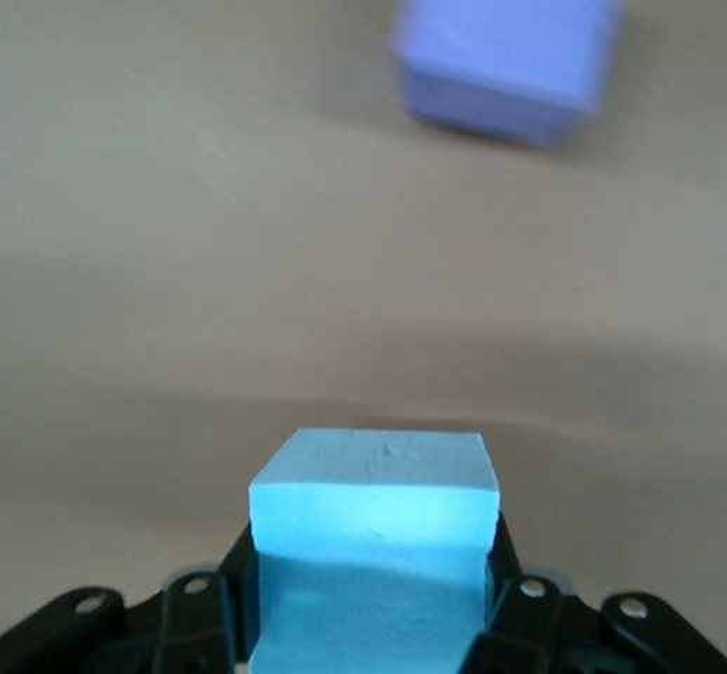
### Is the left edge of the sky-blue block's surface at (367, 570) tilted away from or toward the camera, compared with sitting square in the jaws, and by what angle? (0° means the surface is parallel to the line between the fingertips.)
3° away

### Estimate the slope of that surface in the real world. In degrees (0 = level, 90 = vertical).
4°

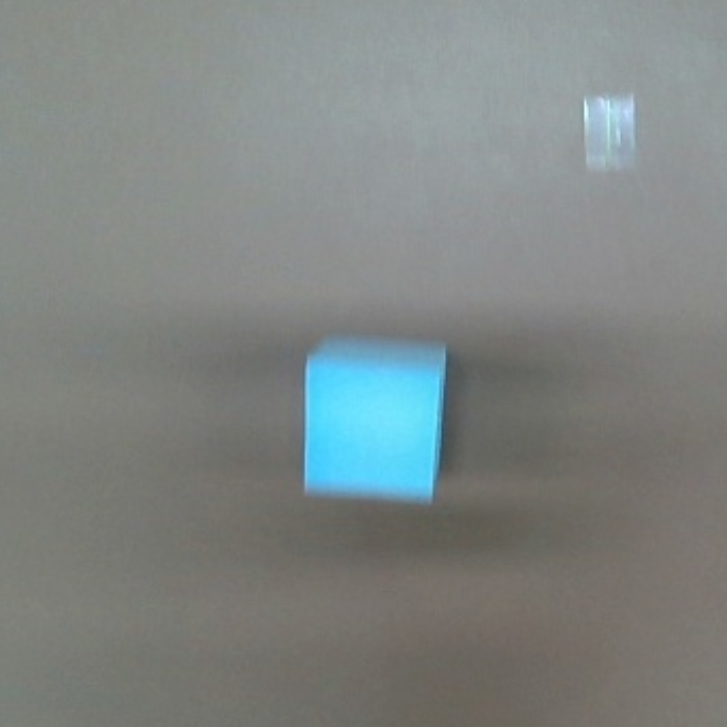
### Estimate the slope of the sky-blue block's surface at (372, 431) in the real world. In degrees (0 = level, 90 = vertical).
1°

